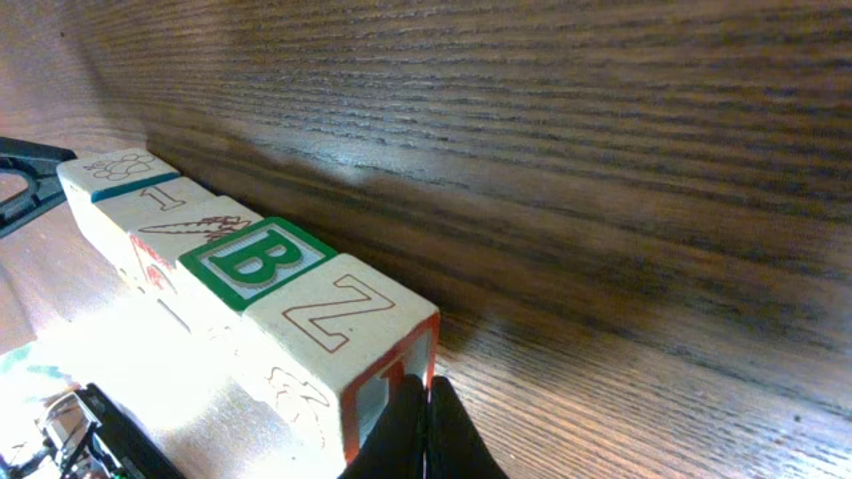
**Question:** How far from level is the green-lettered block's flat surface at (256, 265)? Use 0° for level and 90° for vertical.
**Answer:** 85 degrees.

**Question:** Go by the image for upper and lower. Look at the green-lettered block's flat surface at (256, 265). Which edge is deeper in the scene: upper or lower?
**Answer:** Upper.

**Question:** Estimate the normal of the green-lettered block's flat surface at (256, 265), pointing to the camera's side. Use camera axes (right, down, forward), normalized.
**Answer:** x=0.03, y=-0.83, z=-0.56

